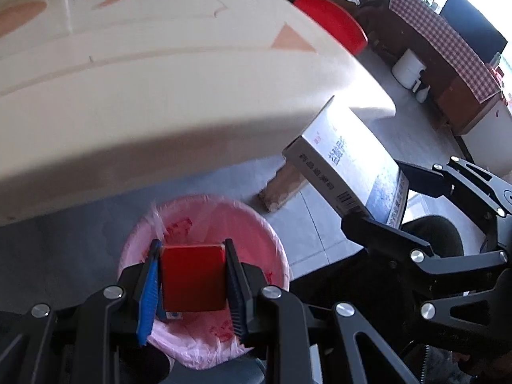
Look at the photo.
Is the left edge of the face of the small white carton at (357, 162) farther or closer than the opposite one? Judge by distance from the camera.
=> Closer.
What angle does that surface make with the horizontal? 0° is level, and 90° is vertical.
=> 5 deg.
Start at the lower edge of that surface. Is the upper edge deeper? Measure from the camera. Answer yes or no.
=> Yes.
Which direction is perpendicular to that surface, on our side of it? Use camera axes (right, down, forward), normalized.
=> x=0.40, y=-0.35, z=-0.85
